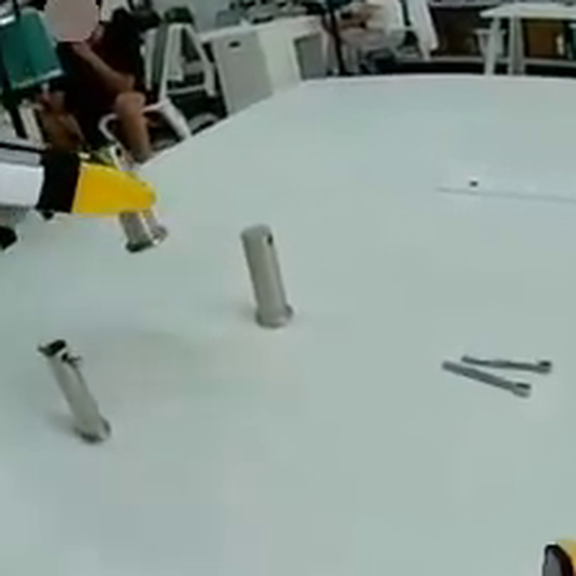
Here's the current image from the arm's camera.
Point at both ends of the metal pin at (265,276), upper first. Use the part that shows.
(254,225) and (277,327)

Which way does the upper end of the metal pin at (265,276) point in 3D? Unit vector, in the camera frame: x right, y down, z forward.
[-0.18, -0.87, -0.47]

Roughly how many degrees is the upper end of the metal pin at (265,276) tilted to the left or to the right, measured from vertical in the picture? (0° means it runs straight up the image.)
left by 13°

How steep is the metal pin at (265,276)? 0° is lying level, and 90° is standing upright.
88°

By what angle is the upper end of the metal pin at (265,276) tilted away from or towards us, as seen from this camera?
towards by 27°

